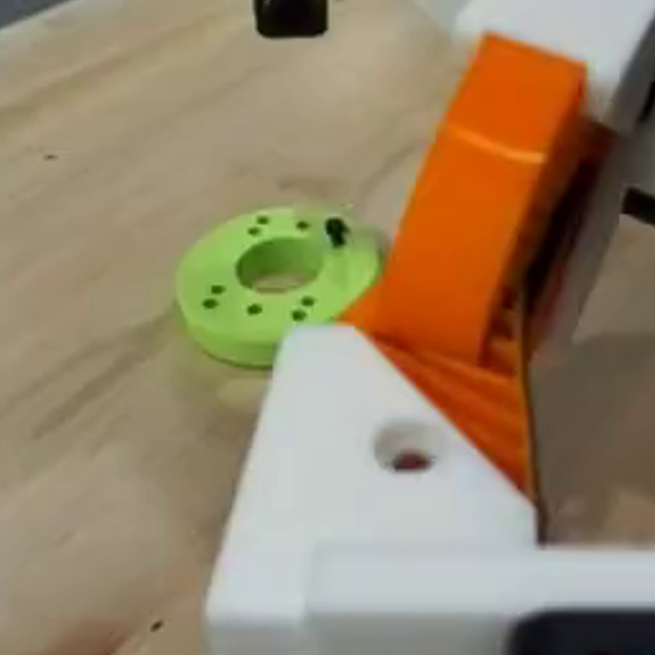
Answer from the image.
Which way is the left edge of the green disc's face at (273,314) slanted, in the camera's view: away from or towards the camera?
away

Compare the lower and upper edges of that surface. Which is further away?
upper

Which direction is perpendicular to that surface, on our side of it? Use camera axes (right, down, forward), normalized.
(-0.13, -0.70, -0.70)

